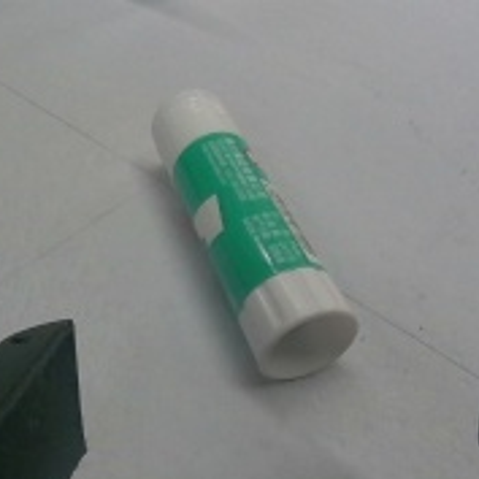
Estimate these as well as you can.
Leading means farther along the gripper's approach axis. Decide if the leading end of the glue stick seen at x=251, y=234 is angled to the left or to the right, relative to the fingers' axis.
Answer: Left
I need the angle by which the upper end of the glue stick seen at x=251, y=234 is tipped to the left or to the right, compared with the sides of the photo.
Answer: Left by 28 degrees
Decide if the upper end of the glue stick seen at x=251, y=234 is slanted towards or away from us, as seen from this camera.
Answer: Away
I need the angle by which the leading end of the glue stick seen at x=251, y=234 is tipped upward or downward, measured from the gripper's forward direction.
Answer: Up by 37 degrees
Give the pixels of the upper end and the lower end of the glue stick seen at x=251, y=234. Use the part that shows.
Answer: x=177, y=95 and x=321, y=367
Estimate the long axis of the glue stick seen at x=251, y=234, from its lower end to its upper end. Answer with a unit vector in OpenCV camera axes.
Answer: (-0.35, -0.68, 0.64)
